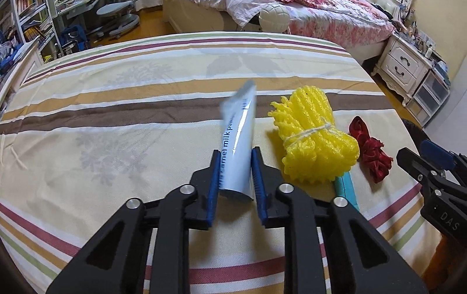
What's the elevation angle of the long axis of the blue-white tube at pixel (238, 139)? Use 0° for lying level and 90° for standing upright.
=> 0°.
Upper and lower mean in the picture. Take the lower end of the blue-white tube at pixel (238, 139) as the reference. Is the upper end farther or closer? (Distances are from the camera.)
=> Farther.
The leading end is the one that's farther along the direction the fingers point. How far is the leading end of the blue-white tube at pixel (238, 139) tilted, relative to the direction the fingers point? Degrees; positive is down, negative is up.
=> -32
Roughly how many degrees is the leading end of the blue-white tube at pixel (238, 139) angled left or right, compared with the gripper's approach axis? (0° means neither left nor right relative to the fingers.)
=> 6° right.
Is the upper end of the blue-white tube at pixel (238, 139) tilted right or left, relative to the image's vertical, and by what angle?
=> 5° right.
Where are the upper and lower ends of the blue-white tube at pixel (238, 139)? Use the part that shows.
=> (243, 79) and (232, 199)
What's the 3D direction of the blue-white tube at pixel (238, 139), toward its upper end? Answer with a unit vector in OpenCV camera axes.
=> [0.09, -0.86, 0.51]
